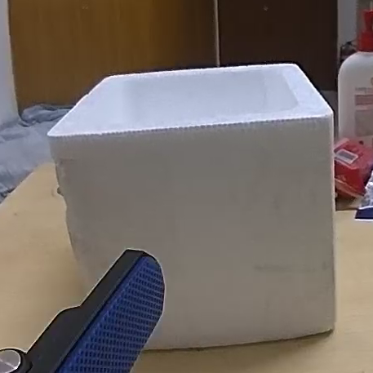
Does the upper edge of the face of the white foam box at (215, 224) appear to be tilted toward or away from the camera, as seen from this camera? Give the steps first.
Normal (right, down, forward): (-0.06, 0.39, -0.92)
Result: Toward the camera.

